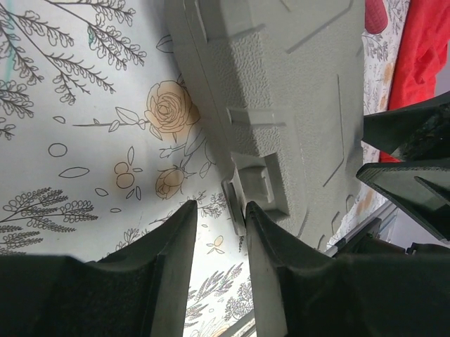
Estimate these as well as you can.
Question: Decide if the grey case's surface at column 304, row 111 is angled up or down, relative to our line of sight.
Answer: down

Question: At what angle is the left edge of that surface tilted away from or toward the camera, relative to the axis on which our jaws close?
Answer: toward the camera by 45 degrees

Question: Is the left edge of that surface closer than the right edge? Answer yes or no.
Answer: yes

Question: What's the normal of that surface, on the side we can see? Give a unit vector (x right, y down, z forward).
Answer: [0.71, 0.23, -0.67]

